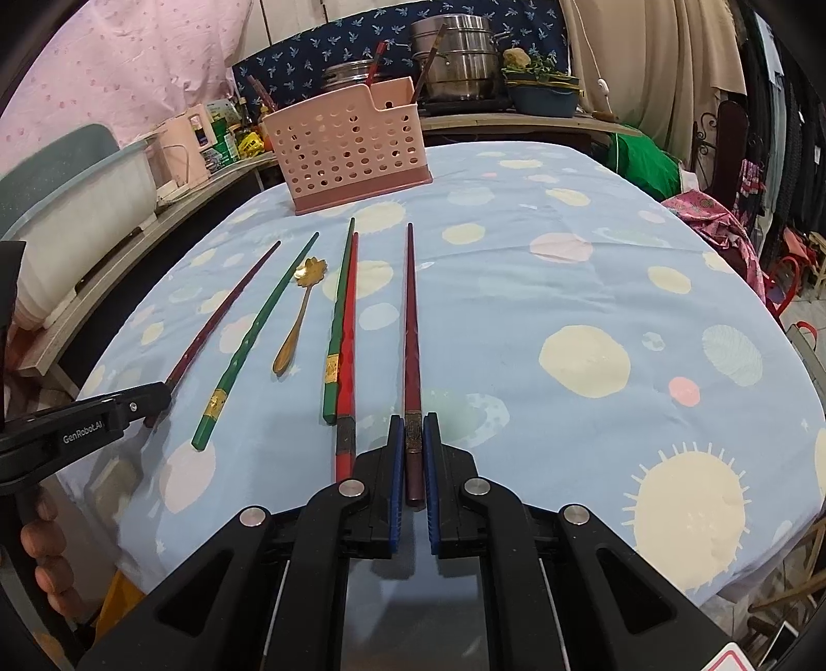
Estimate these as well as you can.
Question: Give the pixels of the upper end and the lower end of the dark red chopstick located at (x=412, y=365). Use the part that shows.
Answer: (x=409, y=223) and (x=415, y=507)

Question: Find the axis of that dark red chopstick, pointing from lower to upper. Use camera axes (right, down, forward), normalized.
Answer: x=-0.02, y=-0.64, z=0.77

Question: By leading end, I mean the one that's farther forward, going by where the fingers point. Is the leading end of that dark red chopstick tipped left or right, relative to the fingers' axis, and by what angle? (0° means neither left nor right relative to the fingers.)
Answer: 1° left

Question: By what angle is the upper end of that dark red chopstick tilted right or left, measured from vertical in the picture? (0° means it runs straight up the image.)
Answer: 1° left

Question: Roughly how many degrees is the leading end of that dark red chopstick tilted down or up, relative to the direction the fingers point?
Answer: 27° up

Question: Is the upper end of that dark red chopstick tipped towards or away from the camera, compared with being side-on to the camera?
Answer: Away from the camera

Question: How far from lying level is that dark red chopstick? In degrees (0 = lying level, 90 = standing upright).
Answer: 4°

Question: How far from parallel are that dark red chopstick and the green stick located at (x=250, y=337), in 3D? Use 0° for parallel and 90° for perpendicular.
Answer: 6°

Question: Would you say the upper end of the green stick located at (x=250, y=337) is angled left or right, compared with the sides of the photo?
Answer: Right

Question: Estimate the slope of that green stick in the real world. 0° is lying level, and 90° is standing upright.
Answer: 1°

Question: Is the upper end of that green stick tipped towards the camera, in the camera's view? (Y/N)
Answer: N

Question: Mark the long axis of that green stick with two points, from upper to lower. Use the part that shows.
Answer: (x=318, y=232) and (x=196, y=449)

